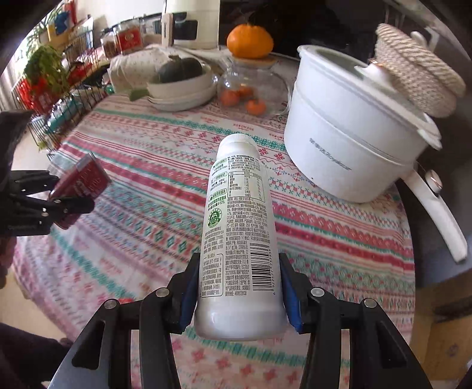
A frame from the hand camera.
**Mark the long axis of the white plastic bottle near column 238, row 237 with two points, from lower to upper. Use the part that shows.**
column 237, row 341 and column 240, row 133

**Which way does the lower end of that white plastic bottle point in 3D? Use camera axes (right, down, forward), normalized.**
[-0.02, 0.74, -0.67]

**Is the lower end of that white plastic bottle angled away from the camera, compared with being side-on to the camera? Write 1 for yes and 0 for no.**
0

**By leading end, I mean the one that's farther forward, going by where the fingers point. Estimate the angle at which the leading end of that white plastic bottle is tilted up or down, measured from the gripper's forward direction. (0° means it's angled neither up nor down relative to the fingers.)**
up by 38°

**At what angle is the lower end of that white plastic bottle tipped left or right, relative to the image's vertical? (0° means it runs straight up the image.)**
left by 1°

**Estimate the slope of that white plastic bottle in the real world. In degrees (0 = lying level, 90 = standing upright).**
10°

